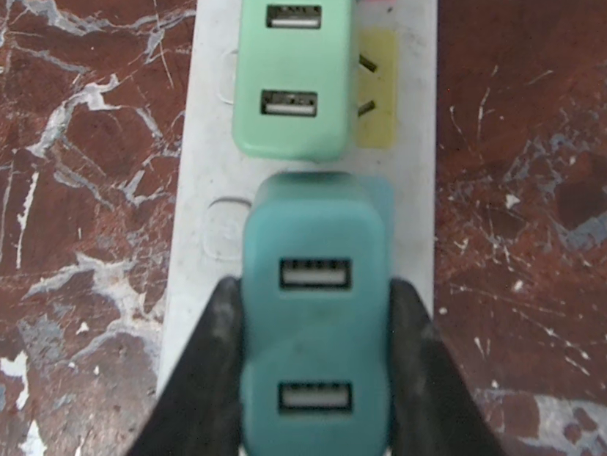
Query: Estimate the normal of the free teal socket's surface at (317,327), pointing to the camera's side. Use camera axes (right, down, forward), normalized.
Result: [0.00, 0.22, -0.98]
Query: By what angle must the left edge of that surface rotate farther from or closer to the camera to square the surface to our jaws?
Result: 0 deg
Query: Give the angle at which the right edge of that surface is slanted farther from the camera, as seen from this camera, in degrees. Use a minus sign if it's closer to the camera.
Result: 1
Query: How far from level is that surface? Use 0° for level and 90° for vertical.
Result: 8 deg
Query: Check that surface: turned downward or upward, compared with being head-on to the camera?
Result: downward
